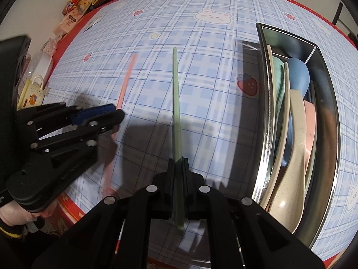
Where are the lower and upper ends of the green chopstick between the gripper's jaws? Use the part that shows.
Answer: (180,234) and (174,47)
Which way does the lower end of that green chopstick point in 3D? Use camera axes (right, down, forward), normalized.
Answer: x=0.03, y=0.97, z=-0.23
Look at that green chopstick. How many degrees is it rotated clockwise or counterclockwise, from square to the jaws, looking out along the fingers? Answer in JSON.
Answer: {"direction": "CCW", "degrees": 2}
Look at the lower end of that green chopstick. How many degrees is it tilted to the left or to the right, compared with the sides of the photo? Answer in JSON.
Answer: {"direction": "right", "degrees": 2}
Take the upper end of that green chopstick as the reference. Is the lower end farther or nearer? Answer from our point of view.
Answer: nearer
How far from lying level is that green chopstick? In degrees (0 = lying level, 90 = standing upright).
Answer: 1°
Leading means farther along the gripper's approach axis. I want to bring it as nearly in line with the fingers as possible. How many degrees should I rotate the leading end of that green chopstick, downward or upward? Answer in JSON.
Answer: {"turn": "down", "degrees": 59}
